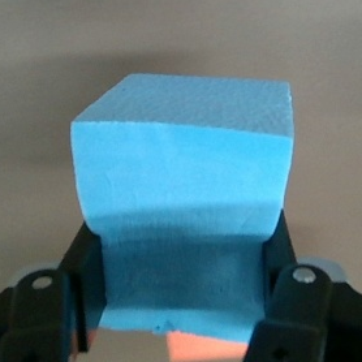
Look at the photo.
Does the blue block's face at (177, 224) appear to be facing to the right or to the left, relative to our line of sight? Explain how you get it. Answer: Normal (right, down, forward): (-0.18, 0.40, -0.90)
Result: left
